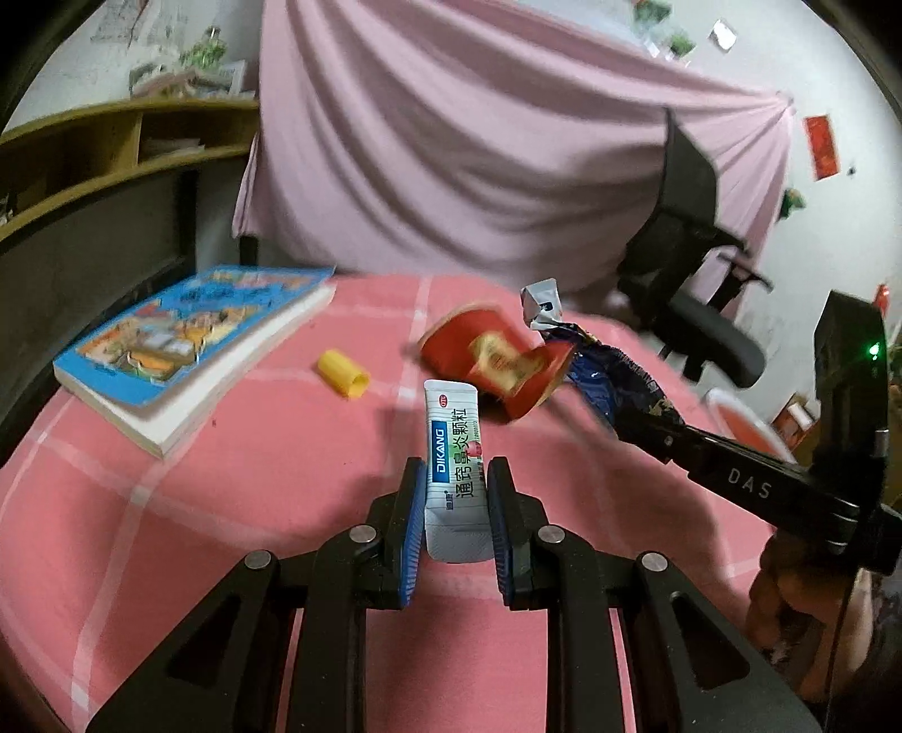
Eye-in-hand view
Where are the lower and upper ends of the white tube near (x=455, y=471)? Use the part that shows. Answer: (x=459, y=562) and (x=451, y=379)
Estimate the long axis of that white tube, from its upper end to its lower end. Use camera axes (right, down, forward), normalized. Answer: (0.03, 0.70, -0.71)
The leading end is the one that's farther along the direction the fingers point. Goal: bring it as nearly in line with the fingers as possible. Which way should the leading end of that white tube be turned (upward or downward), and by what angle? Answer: turn it down by 31 degrees
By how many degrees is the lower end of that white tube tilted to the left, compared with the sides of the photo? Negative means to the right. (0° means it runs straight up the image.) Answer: -2
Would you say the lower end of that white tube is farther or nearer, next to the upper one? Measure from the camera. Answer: nearer
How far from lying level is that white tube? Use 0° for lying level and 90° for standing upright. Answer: 8 degrees
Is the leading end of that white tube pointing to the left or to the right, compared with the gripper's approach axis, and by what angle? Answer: left by 2 degrees
